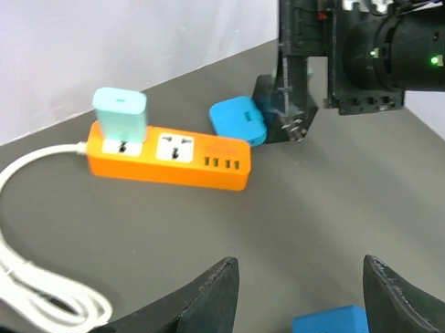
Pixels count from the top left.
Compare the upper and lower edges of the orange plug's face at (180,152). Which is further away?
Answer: upper
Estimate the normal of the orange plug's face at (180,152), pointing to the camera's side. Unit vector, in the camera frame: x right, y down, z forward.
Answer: [0.15, -0.59, -0.80]
